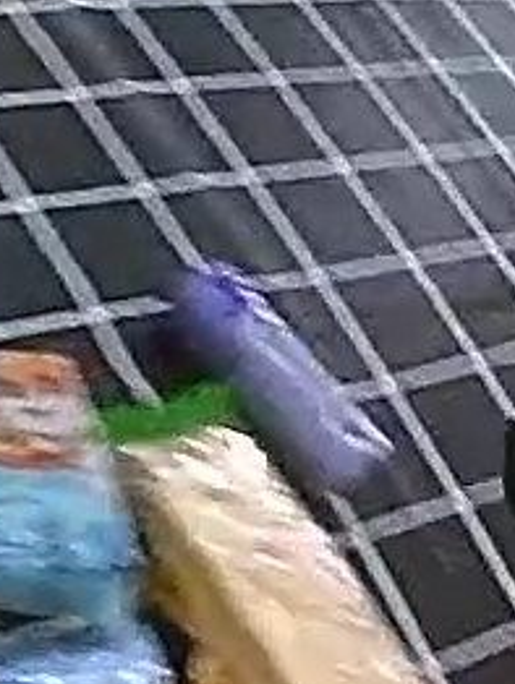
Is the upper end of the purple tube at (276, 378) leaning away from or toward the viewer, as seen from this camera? Away
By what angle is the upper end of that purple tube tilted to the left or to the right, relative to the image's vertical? 40 degrees left
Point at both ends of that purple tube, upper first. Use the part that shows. (186, 273) and (363, 484)
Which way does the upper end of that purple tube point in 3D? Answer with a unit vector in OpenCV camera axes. x=-0.66, y=-0.73, z=0.18
